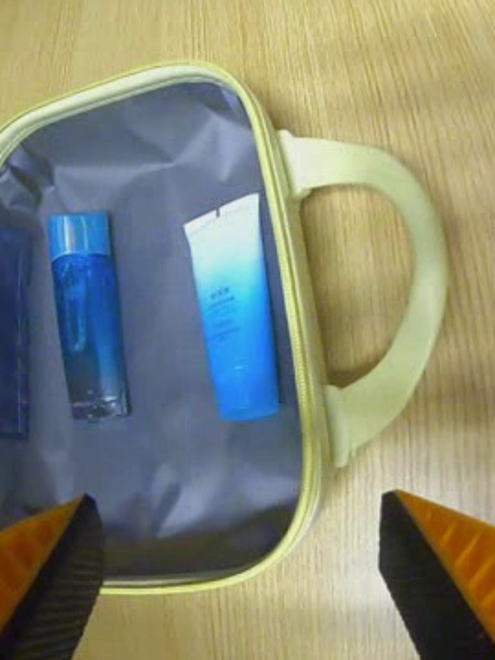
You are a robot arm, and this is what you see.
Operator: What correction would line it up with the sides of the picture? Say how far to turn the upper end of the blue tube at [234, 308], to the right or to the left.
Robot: Turn it 9 deg right
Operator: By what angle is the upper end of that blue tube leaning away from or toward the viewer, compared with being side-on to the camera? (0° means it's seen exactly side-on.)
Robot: 23 deg away
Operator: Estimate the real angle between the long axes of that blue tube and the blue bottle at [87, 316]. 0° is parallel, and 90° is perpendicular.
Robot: 9 deg
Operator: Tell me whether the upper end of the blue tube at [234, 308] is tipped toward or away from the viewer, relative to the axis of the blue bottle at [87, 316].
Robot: Away
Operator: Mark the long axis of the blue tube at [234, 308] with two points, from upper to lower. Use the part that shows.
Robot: [217, 197] and [252, 419]
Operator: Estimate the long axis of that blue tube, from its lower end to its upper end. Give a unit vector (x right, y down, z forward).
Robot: [-0.14, -0.94, 0.32]
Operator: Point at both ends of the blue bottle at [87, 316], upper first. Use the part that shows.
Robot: [77, 213] and [101, 419]
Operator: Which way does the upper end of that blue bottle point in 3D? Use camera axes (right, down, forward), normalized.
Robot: [-0.17, -0.97, 0.17]
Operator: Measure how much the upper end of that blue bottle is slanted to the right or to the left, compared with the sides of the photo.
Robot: 7 deg left
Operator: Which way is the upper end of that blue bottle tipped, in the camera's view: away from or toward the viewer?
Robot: Away
